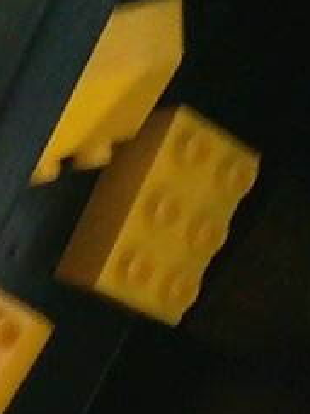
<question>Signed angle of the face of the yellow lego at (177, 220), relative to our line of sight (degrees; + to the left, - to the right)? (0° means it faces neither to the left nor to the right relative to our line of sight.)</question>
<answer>-40</answer>
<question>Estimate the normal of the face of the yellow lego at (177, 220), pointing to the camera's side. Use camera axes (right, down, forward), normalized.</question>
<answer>[0.62, 0.10, -0.78]</answer>
